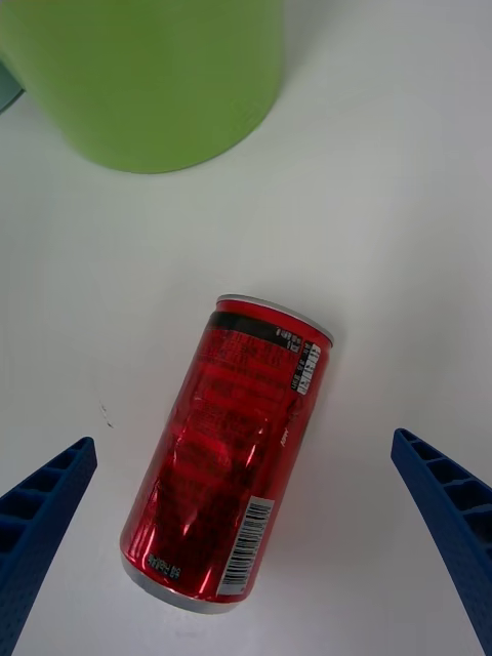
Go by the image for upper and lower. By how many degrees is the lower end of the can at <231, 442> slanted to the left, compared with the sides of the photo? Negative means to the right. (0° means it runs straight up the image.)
21

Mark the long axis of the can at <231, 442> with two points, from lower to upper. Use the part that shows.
<169, 602> and <282, 307>

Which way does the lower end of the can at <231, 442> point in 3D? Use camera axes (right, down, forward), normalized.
x=-0.36, y=0.91, z=-0.23

